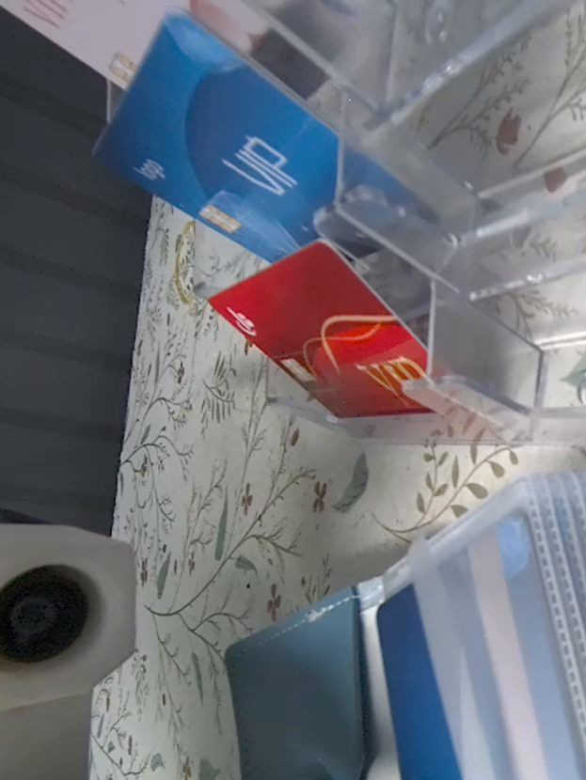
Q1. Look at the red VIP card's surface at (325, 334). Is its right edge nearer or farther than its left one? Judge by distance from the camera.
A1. nearer

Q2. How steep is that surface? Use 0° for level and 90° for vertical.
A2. 58°

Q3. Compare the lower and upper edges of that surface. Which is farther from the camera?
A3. lower

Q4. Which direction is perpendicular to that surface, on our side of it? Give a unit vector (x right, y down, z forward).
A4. [-0.59, 0.71, -0.38]

